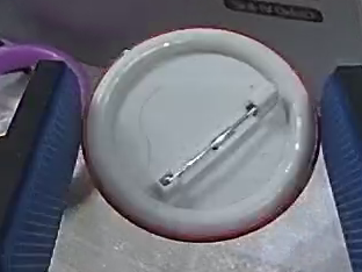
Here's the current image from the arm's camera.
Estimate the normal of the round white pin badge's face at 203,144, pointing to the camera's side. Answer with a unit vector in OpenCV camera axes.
x=0.04, y=-0.34, z=-0.94
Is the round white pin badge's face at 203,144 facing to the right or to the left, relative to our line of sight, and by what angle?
To the right by 4 degrees.
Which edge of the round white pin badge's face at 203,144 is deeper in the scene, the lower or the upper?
The upper edge.
